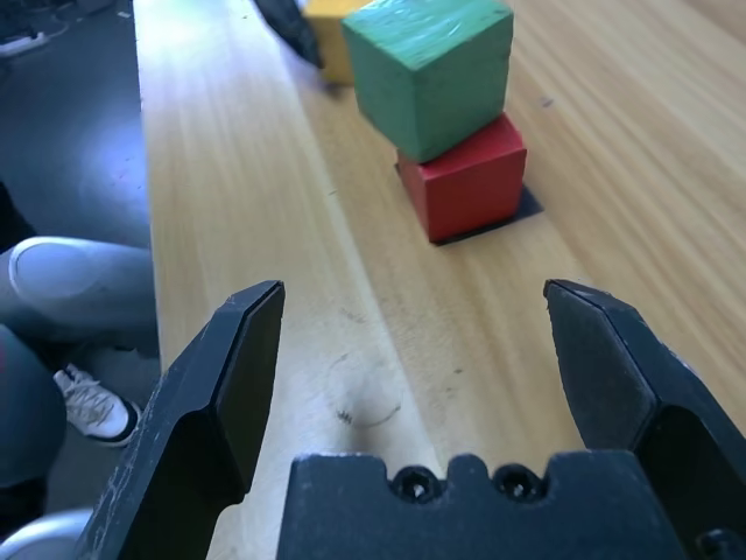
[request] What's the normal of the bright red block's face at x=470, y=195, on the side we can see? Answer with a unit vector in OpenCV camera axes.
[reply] [0.26, 0.78, -0.57]
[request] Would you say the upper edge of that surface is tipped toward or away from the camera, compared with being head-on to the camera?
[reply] toward the camera
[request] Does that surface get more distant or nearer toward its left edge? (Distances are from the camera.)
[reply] nearer
